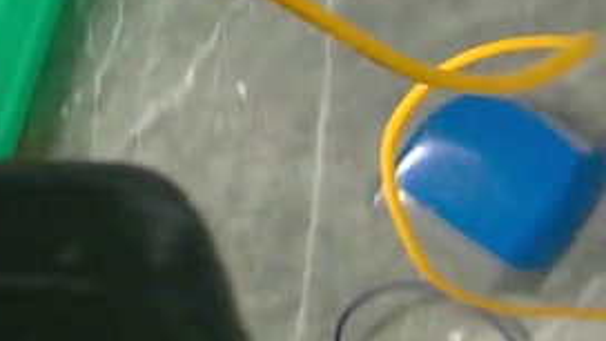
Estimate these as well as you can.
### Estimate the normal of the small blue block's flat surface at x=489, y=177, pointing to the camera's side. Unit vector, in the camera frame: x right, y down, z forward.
(-0.48, -0.11, -0.87)

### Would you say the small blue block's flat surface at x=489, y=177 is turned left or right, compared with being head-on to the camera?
Left.

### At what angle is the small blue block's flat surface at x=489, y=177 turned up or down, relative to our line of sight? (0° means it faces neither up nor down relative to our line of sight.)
7° up.

